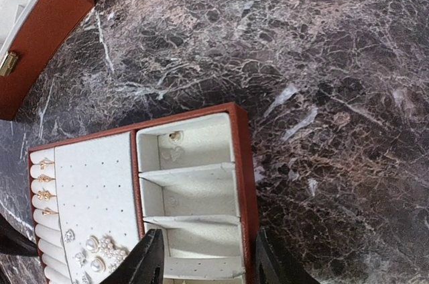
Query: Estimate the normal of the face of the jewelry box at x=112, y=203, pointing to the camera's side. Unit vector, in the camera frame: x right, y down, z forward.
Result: x=-0.37, y=-0.07, z=-0.93
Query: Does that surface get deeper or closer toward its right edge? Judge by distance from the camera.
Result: closer
